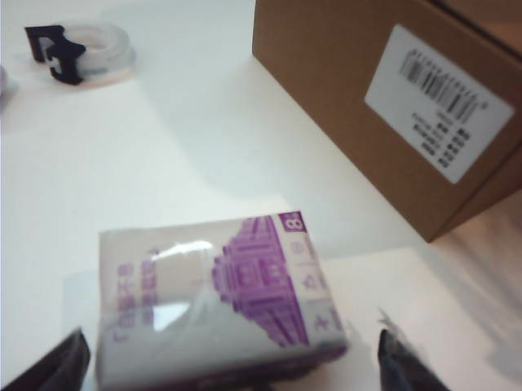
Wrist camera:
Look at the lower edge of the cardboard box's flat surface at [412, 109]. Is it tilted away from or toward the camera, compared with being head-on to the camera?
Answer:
away
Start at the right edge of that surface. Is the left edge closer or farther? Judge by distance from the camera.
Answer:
farther
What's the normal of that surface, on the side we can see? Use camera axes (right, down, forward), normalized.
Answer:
x=-0.85, y=0.33, z=-0.42
